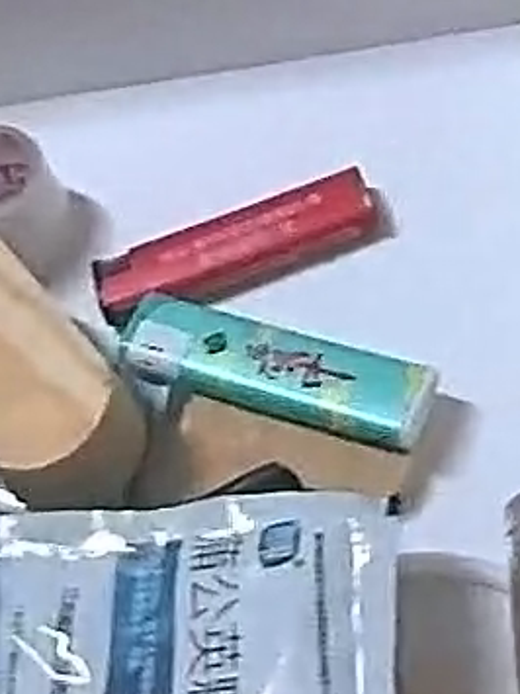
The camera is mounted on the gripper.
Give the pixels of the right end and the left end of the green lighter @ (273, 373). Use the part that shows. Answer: (429, 417) and (119, 323)
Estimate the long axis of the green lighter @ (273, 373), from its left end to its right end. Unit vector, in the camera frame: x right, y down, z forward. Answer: [0.86, 0.25, -0.44]
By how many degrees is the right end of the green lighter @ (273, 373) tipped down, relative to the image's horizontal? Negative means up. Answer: 17
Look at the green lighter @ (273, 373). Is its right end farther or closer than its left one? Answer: Closer
